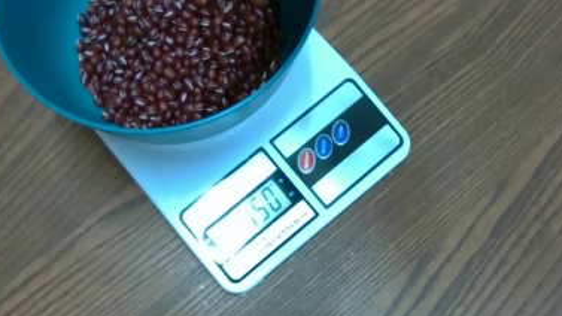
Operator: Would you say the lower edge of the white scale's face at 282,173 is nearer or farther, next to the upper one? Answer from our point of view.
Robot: nearer
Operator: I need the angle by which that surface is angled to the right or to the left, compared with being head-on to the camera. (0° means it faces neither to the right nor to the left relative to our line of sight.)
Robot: 4 deg to the right
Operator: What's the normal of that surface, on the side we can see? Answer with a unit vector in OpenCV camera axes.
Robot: [0.07, -0.25, -0.97]
